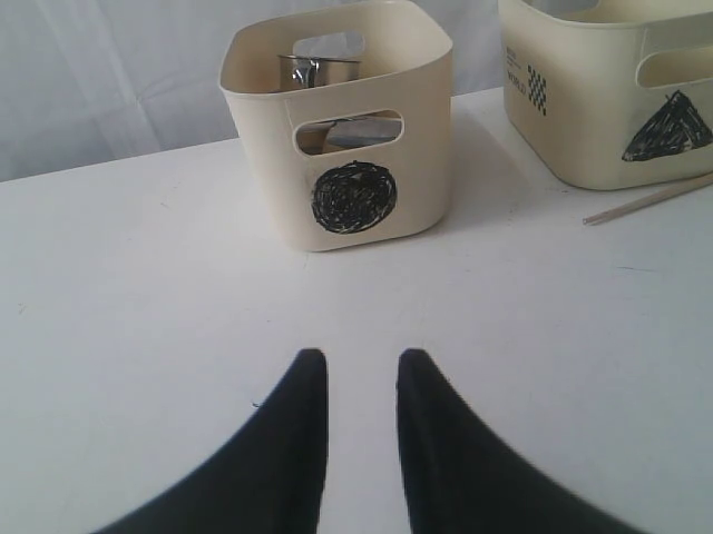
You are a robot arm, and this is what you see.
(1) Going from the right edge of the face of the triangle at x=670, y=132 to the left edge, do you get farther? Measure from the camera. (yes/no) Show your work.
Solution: Normal (right, down, forward): [0.08, 0.65, -0.75]
Result: No.
